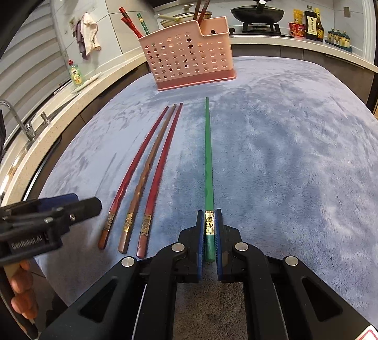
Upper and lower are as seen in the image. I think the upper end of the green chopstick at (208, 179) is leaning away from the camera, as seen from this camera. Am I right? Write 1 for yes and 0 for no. 1
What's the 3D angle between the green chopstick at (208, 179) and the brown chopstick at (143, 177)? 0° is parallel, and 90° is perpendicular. 5 degrees
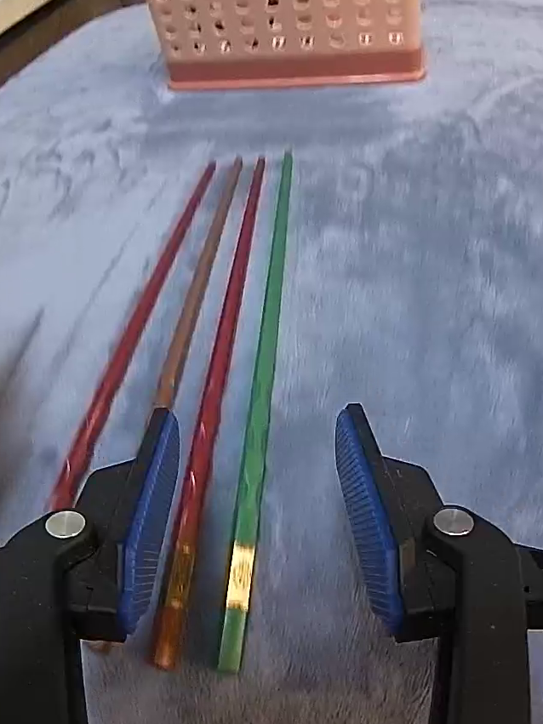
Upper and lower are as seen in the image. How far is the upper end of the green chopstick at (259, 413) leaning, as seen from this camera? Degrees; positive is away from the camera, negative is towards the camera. 38
